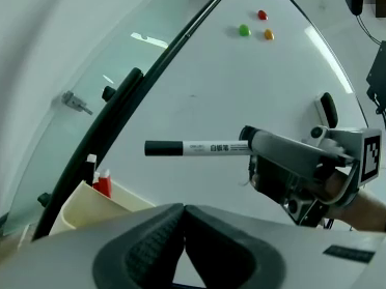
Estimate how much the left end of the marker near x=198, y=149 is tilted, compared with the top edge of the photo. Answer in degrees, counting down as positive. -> 0
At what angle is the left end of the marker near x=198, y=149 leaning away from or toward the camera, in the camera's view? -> 7° toward the camera
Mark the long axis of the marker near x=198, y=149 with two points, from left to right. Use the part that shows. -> x=144, y=148 and x=252, y=148
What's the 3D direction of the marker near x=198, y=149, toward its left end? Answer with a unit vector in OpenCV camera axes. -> (-1.00, 0.00, -0.08)
